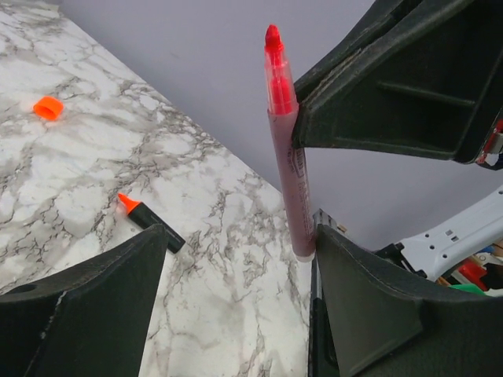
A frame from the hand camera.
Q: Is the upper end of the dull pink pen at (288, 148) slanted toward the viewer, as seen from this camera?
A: Yes
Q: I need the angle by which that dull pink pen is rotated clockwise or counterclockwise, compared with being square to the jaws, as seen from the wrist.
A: CCW by 12°
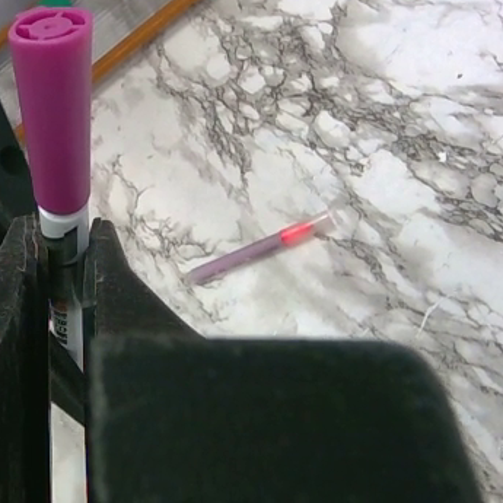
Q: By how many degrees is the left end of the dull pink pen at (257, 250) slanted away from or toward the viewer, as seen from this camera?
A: Away by 4°
